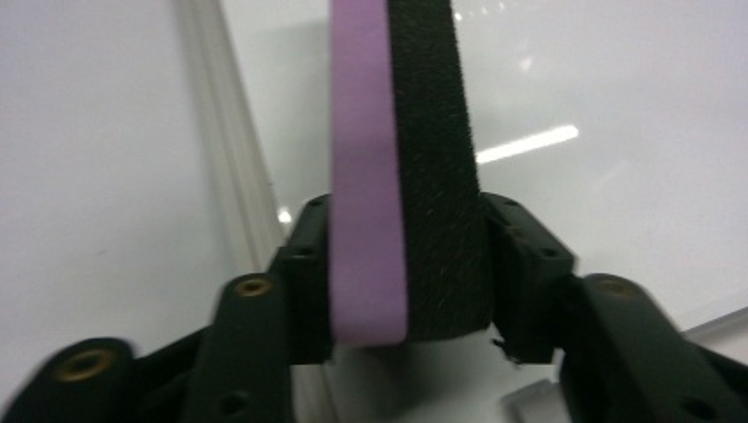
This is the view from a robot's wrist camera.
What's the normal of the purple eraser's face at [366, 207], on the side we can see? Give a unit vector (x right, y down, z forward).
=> x=0.04, y=-0.28, z=-0.96
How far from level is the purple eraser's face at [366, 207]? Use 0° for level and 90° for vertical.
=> 6°
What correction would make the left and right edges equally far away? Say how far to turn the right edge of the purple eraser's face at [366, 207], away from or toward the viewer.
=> turn it toward the viewer by 1°
